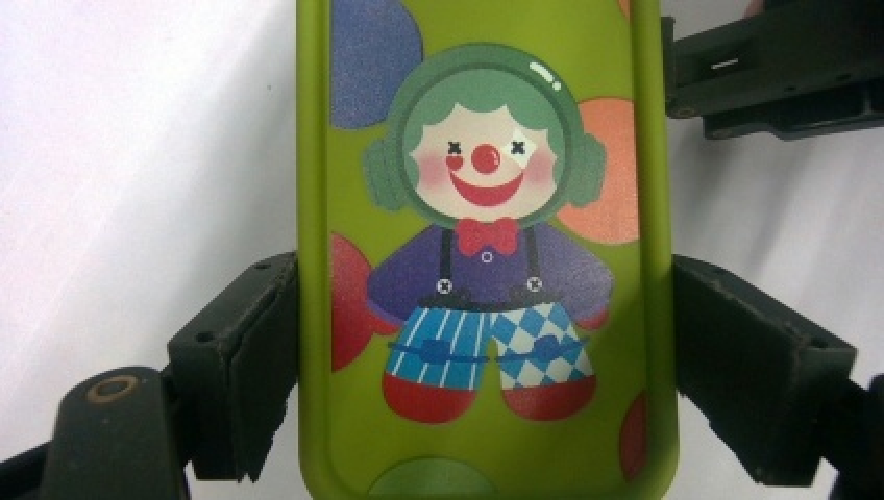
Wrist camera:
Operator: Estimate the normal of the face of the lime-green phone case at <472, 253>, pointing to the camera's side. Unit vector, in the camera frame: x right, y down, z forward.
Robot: x=0.03, y=-0.04, z=-1.00
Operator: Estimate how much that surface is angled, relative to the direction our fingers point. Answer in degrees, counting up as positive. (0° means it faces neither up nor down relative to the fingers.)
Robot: 20
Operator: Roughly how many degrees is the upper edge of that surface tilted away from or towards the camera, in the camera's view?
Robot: away from the camera by 2 degrees
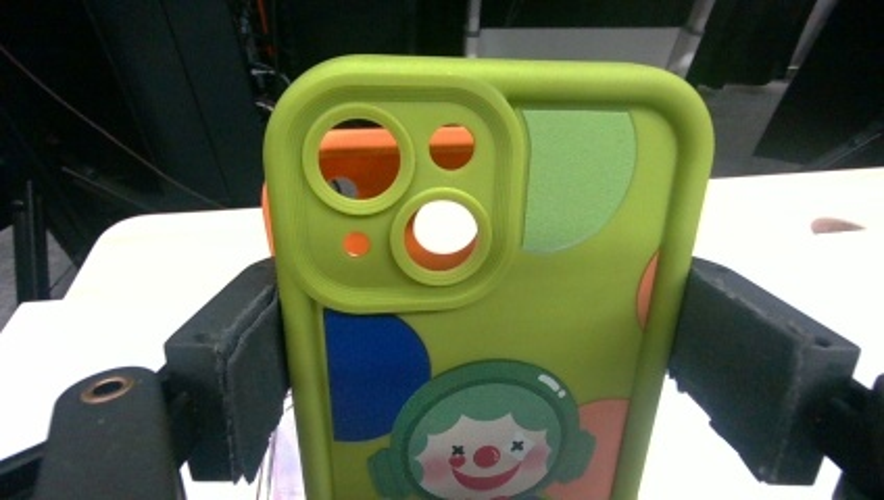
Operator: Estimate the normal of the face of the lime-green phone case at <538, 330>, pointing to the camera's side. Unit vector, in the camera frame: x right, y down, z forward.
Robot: x=0.10, y=0.30, z=-0.95
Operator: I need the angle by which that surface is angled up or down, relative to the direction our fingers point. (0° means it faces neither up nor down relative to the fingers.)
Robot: 0 degrees
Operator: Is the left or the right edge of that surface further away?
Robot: the right edge
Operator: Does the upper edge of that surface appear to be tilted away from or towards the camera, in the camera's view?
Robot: towards the camera
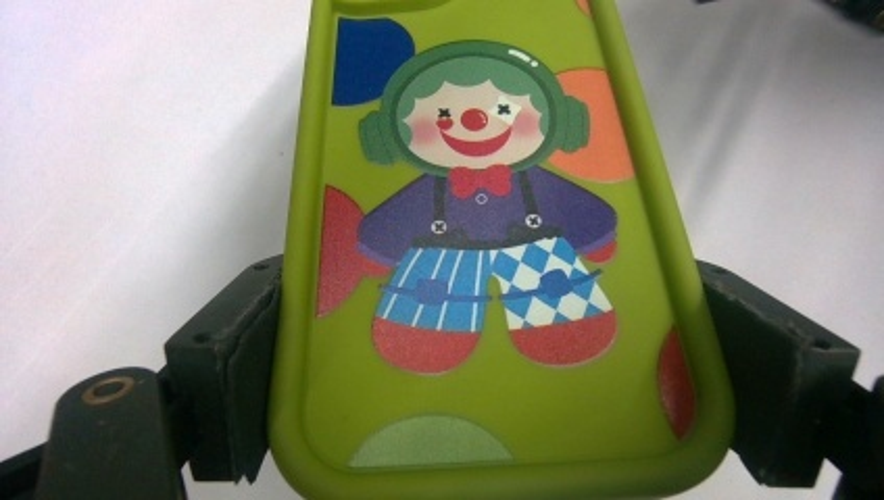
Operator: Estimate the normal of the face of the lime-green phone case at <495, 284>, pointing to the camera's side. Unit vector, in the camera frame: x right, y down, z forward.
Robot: x=-0.02, y=-0.41, z=-0.91
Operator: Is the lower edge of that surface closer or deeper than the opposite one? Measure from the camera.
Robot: closer
